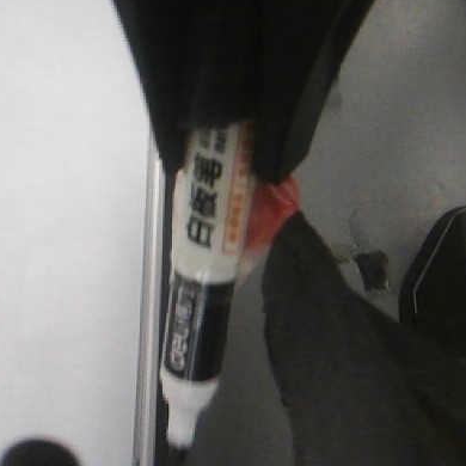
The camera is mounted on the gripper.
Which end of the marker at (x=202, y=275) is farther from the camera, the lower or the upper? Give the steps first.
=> Ends: upper (x=224, y=119); lower (x=178, y=449)
Axis, lower to upper (right, down, forward): (0.15, -0.88, -0.45)
Result: lower
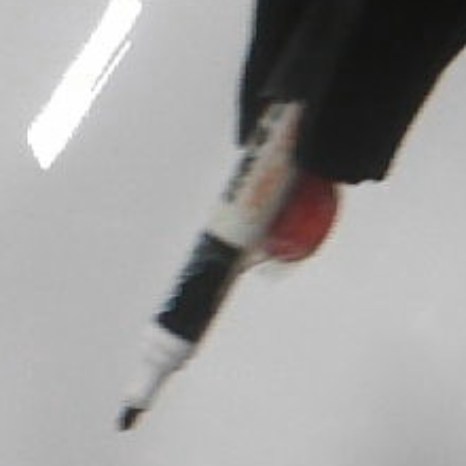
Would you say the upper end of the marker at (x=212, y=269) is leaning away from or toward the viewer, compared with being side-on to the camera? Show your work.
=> Ends: upper (x=300, y=105); lower (x=125, y=430)
Axis, lower to upper (right, down, forward): (0.48, -0.86, -0.16)
Result: toward
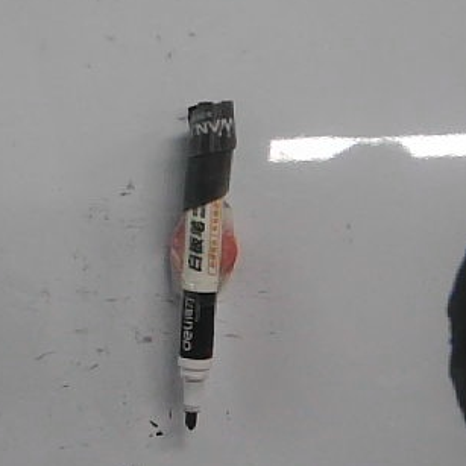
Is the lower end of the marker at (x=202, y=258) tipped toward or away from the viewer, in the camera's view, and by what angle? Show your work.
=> Ends: lower (x=191, y=428); upper (x=212, y=101)
Axis, upper to lower (right, down, forward): (-0.07, 0.99, 0.12)
Result: away by 10 degrees
